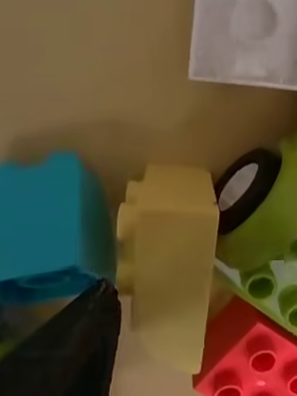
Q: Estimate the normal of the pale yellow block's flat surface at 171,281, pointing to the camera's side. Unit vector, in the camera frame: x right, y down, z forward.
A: [-0.07, 0.35, -0.93]
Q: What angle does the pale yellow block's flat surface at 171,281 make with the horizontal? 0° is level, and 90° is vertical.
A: 2 deg
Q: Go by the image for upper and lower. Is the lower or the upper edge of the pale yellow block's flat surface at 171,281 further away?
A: Lower
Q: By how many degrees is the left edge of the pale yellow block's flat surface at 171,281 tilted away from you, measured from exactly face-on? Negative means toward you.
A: 0
